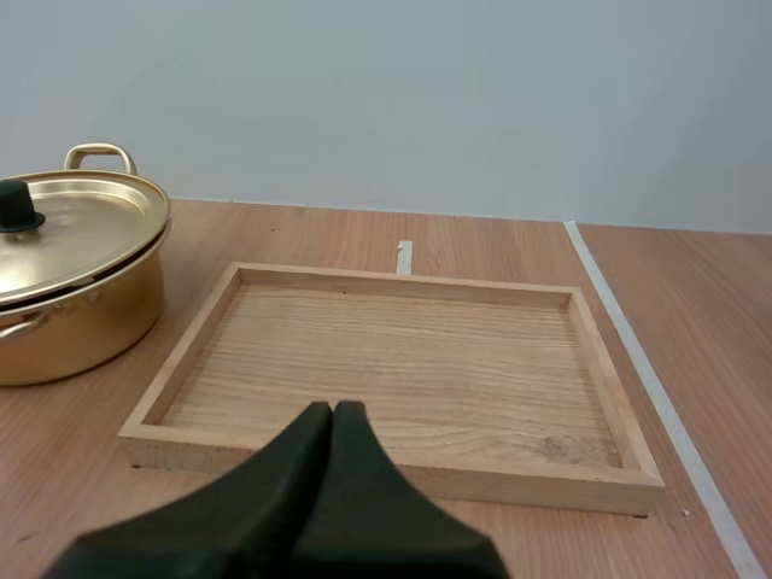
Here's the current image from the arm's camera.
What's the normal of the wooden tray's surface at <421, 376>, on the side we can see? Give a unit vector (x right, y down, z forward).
[0.03, -0.80, -0.60]
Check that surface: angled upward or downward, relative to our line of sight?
Upward.
